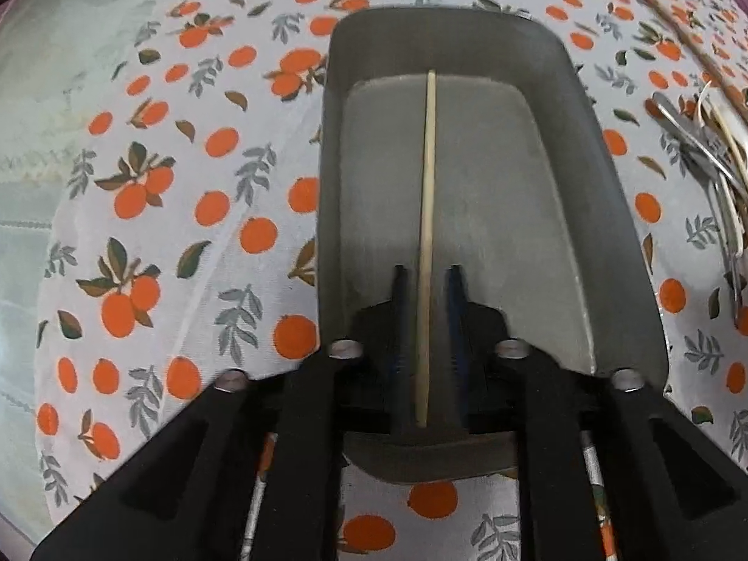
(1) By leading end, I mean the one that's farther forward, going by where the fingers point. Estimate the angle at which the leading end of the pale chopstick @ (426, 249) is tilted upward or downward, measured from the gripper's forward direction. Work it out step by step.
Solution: Ends: upper (432, 70); lower (420, 427)
Axis, lower to upper (right, down, forward): (0.08, -0.97, 0.23)
Fingers: (0.12, -0.50, 0.86)
Result: 46° up
